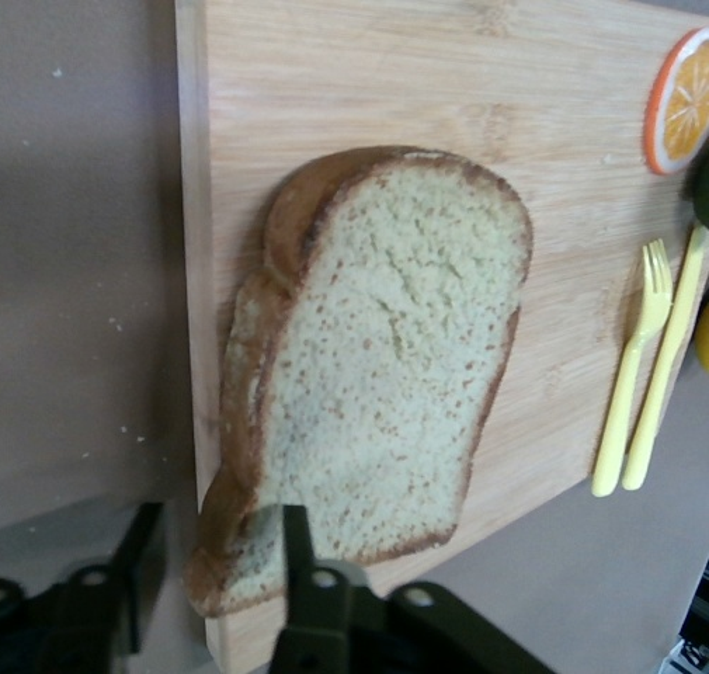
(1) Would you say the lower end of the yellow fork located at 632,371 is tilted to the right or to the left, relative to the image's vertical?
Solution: left
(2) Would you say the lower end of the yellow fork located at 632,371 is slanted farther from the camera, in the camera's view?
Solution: yes
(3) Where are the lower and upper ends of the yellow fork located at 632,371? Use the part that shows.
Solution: 596,496 and 669,241
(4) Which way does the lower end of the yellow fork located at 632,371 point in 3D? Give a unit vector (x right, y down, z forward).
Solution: [0.00, 0.88, 0.48]
